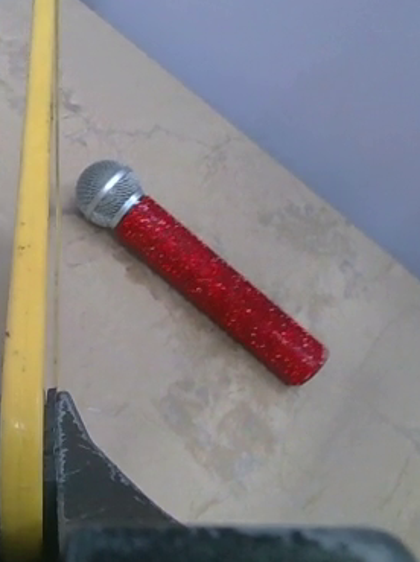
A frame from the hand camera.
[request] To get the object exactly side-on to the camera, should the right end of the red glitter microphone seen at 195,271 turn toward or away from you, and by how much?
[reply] Turn it toward me by 2 degrees
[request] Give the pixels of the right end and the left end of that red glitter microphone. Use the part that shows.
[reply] 313,374 and 82,173
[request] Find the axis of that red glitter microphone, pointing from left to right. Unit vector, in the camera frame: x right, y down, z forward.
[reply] x=0.75, y=0.66, z=0.06
